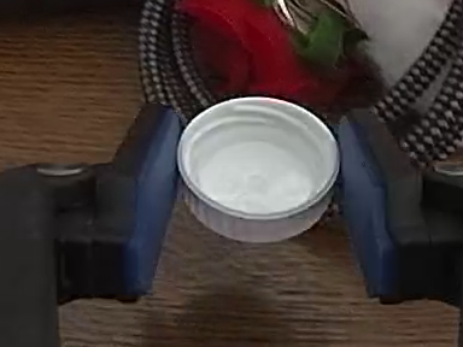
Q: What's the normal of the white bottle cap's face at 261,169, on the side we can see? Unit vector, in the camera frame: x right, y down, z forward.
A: [0.03, -0.30, -0.95]
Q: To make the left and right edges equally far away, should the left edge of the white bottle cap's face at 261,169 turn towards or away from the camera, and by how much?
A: Turn it 3 deg away from the camera
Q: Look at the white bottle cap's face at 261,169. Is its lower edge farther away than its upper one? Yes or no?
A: No
